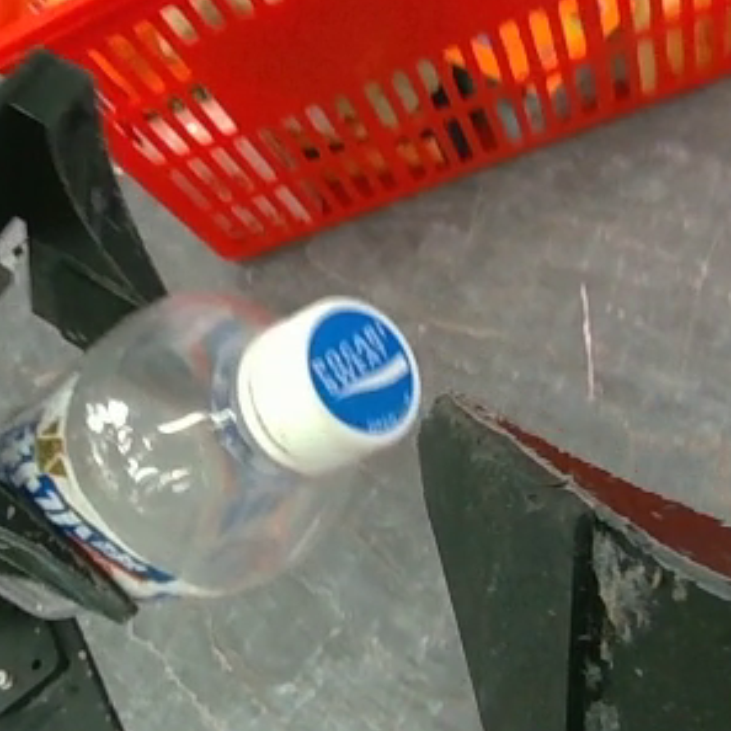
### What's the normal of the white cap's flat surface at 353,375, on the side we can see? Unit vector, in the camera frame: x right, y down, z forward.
[0.57, -0.32, -0.75]

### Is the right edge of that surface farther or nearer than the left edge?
farther

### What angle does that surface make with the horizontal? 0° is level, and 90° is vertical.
55 deg

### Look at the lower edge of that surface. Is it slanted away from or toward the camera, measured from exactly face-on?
toward

